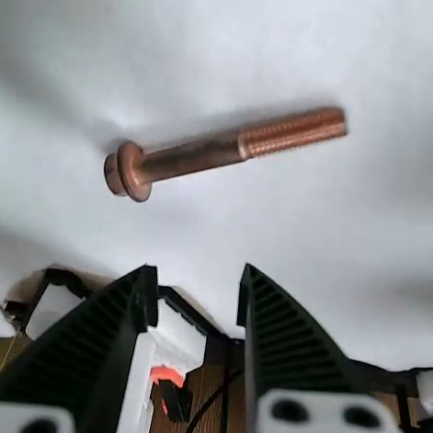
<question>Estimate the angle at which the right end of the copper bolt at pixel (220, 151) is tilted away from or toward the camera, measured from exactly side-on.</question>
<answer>Toward by 15°.</answer>
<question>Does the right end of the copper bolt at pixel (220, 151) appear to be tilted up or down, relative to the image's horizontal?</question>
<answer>Up.</answer>
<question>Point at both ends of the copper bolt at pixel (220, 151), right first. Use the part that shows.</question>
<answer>(344, 119) and (106, 180)</answer>
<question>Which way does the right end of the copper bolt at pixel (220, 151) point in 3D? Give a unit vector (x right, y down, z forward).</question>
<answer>(0.94, -0.18, -0.28)</answer>
